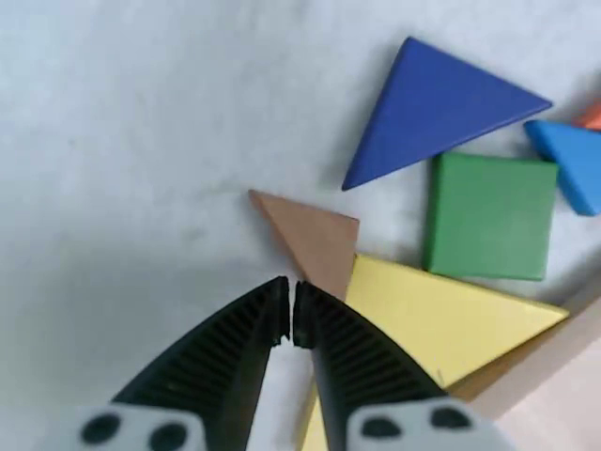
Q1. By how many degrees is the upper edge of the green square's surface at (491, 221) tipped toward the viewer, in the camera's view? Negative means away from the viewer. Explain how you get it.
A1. Normal (right, down, forward): (0.01, 0.11, -0.99)
Result: 6

